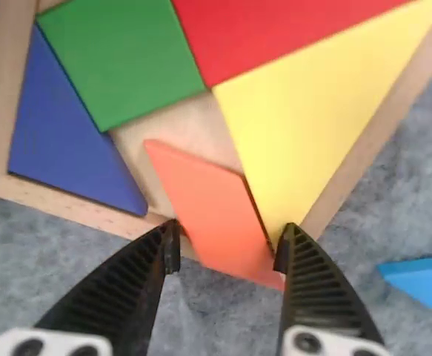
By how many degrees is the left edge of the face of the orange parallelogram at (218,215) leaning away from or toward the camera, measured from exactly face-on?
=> 2 deg toward
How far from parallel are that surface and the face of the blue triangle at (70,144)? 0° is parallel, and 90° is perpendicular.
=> 2 deg
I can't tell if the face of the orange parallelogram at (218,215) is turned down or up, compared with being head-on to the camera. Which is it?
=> down
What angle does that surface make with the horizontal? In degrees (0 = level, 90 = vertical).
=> 2 deg
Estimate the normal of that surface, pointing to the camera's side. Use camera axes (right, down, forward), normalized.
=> [0.03, 0.43, -0.90]
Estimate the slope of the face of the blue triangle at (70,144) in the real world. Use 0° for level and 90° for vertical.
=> 2 deg
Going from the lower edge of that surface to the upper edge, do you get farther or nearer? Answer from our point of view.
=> nearer
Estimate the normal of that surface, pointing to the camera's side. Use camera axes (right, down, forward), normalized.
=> [0.02, 0.40, -0.92]
